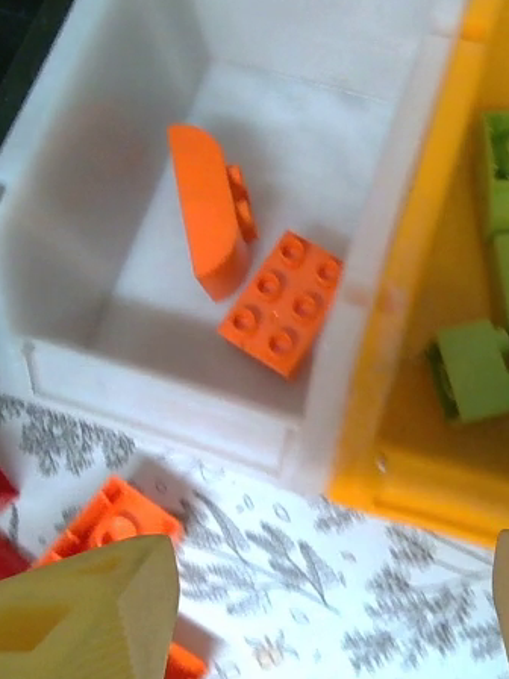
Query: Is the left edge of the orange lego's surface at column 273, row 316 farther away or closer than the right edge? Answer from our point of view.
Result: farther away
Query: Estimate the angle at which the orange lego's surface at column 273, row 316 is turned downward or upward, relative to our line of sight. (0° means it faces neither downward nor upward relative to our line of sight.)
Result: up by 17 degrees
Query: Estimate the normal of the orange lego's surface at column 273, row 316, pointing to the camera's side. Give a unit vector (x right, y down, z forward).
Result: (-0.19, -0.25, -0.95)
